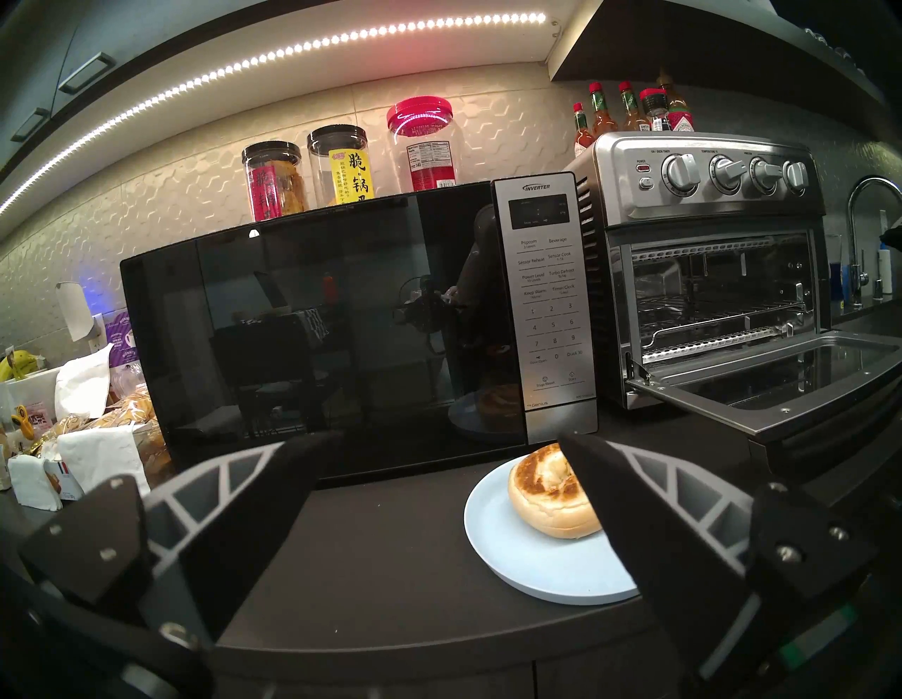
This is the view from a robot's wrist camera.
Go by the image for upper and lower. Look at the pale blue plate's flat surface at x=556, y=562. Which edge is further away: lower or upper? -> The upper edge
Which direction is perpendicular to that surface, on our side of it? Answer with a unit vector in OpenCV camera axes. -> (-0.14, -0.97, -0.20)
